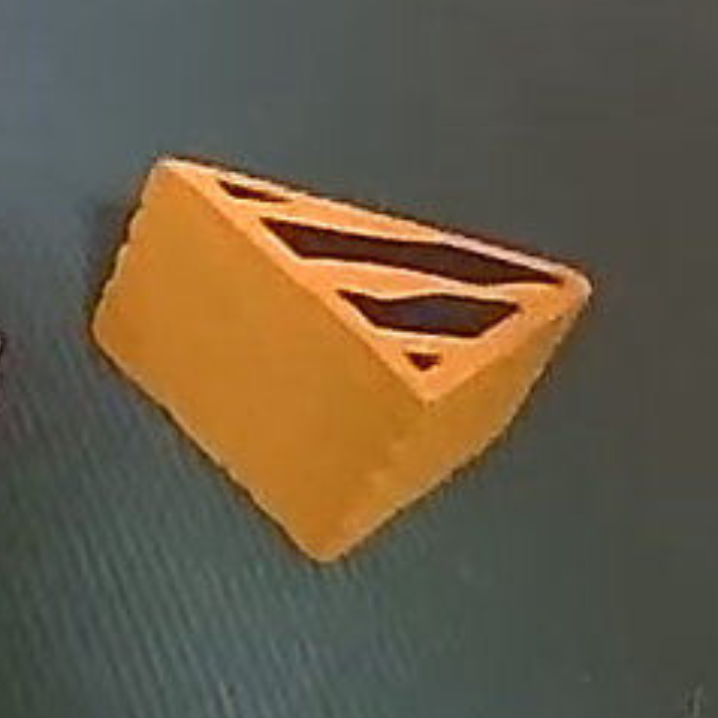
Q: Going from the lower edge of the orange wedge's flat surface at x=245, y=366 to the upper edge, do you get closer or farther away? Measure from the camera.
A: Closer
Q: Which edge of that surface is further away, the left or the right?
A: Left
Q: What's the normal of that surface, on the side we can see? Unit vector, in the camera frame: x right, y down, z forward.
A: [-0.56, 0.33, -0.76]
